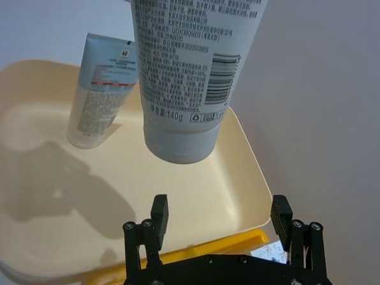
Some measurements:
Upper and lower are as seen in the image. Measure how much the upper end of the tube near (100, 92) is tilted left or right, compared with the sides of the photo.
19° right

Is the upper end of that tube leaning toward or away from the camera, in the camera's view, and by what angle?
42° toward

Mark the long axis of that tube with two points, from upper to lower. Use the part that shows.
(120, 35) and (82, 148)

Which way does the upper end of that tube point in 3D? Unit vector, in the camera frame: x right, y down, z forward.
[0.47, -0.61, -0.64]

